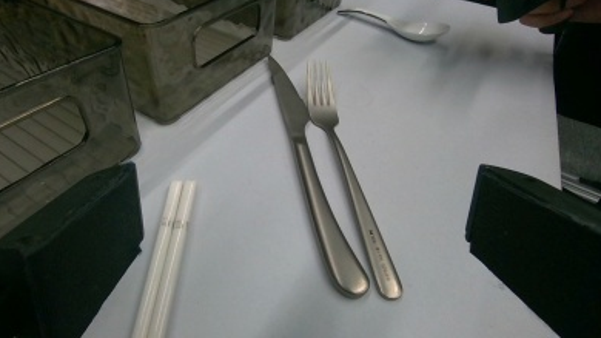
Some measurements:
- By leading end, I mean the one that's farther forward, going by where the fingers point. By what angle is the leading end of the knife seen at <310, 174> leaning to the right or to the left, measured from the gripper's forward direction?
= To the left by 9 degrees
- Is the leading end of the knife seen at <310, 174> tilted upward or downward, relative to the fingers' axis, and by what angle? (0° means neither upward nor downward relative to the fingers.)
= Upward by 27 degrees
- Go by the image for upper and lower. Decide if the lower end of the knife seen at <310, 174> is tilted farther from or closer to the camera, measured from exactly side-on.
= Closer to the camera
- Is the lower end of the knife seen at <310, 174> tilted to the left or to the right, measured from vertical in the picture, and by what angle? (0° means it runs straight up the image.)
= To the right by 17 degrees
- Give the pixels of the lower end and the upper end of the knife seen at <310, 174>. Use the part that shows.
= <347, 300> and <275, 55>
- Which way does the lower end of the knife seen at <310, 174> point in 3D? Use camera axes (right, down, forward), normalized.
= [0.20, 0.73, -0.66]
